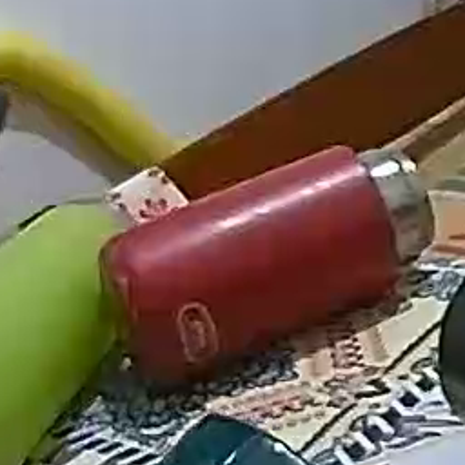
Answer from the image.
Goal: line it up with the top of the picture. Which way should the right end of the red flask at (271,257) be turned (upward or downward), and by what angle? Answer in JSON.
{"turn": "down", "degrees": 24}

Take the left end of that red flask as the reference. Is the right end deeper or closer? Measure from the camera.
Deeper

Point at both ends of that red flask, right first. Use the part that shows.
(426,190) and (119,328)

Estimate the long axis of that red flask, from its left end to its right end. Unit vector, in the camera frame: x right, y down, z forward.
(0.90, -0.38, 0.21)

